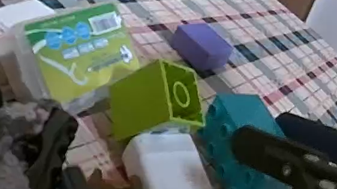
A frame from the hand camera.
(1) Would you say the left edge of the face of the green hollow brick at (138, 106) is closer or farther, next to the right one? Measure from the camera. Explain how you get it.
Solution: Normal (right, down, forward): x=-0.59, y=-0.11, z=-0.80
Result: farther
